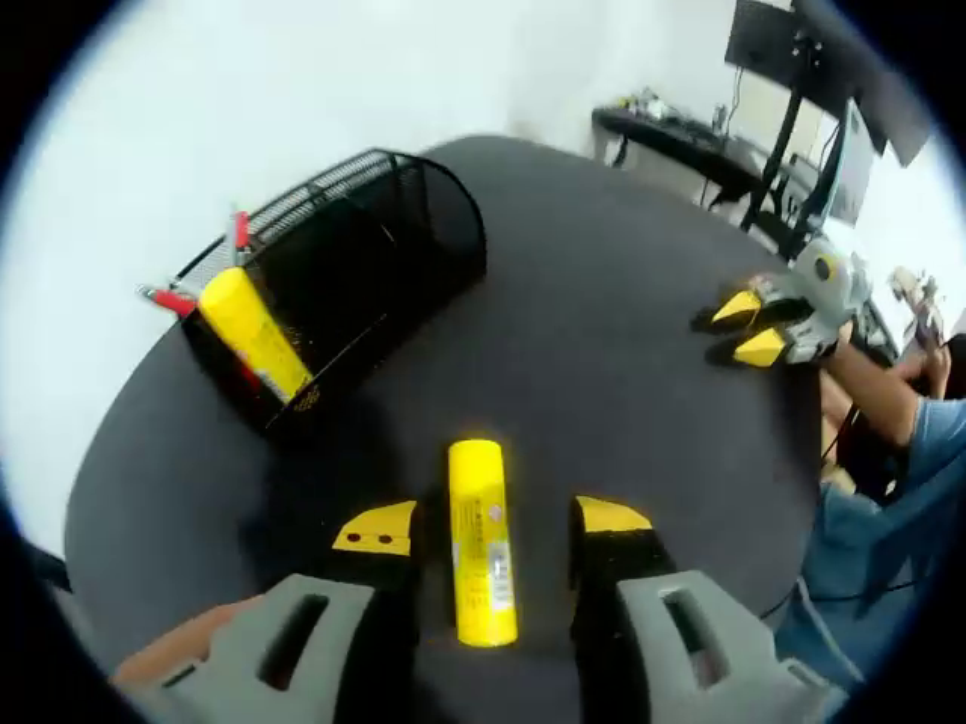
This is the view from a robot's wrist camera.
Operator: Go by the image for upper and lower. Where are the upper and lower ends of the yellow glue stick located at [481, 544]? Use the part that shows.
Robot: [473, 439] and [491, 646]
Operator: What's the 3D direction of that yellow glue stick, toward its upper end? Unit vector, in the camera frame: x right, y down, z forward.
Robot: x=-0.07, y=-0.85, z=0.52
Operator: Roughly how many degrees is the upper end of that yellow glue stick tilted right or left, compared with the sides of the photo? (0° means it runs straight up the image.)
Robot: left by 5 degrees
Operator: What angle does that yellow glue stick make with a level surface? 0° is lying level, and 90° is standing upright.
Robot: 1 degree
